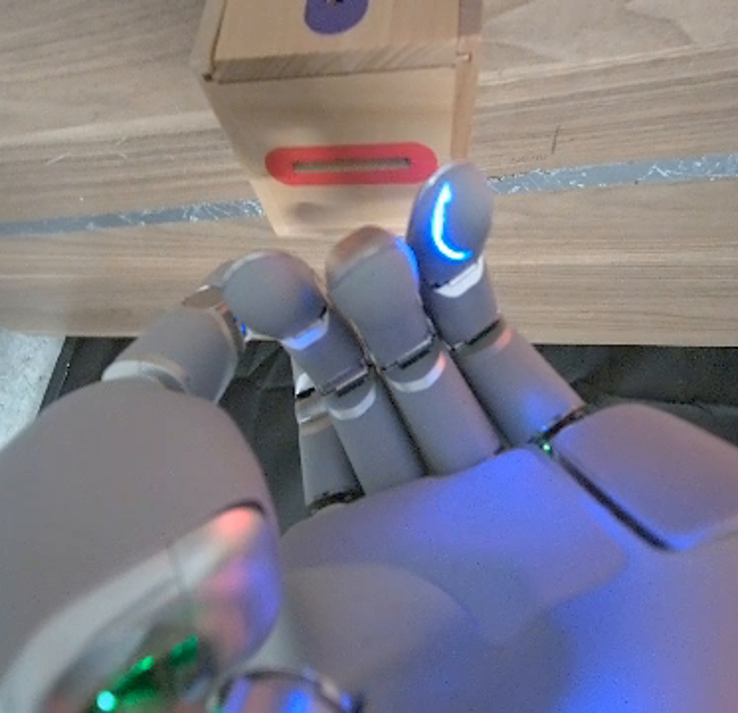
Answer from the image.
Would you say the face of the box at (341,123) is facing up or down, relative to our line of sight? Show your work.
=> Normal (right, down, forward): x=-0.14, y=0.92, z=-0.36
Result: Down
